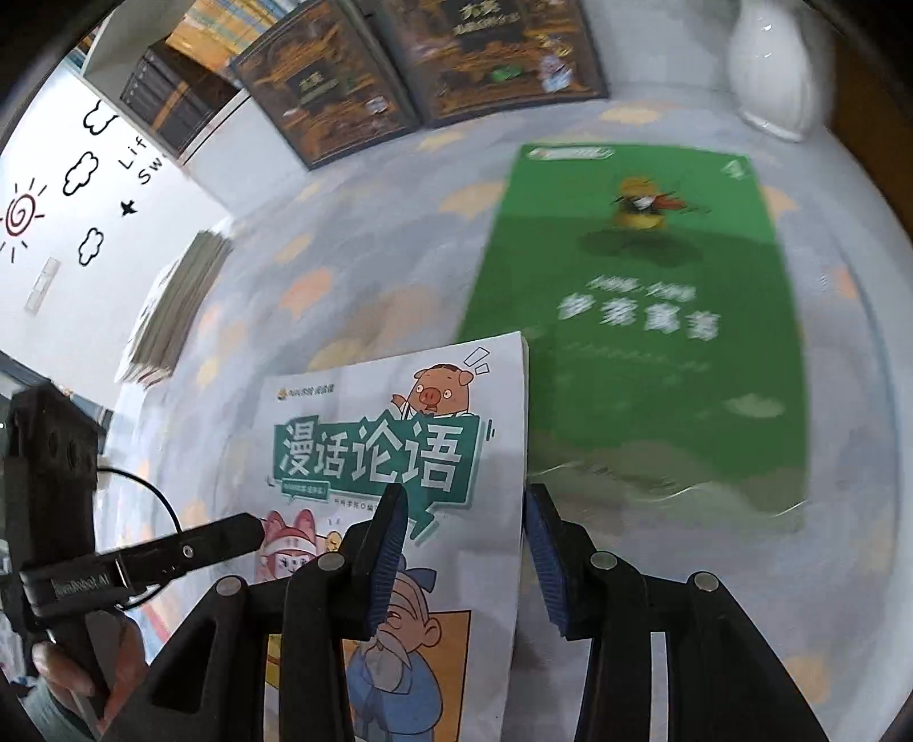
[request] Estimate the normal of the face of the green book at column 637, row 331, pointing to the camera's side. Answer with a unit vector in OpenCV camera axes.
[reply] x=-0.39, y=-0.39, z=-0.83
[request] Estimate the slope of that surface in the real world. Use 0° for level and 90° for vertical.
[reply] 1 degree
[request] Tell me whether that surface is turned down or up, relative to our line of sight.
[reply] Up
